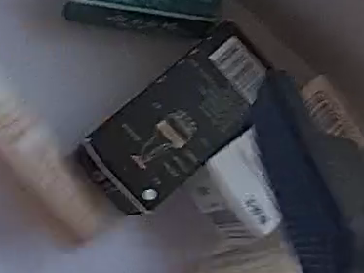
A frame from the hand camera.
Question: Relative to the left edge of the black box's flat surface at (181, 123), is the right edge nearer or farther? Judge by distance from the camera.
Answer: farther

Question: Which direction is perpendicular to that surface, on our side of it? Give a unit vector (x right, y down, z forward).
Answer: (0.28, -0.16, -0.95)

